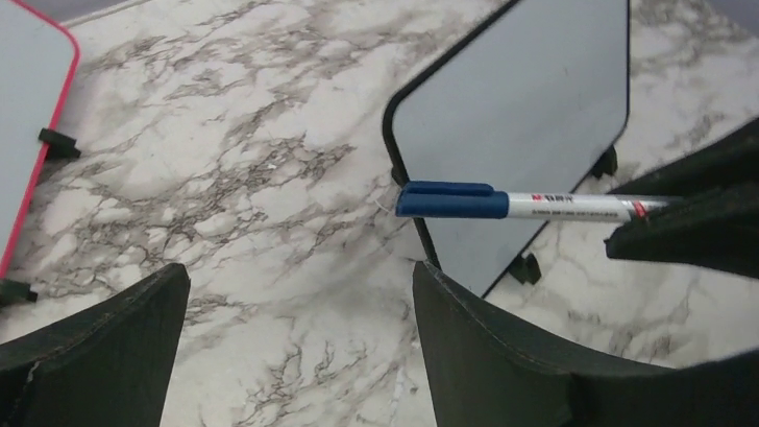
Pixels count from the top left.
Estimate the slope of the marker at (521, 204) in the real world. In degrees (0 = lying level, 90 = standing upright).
5°
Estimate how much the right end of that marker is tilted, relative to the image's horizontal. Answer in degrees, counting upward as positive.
-2
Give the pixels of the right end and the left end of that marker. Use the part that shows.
(676, 211) and (396, 199)
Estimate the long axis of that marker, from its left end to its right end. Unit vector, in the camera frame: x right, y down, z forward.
x=1.00, y=0.04, z=0.04
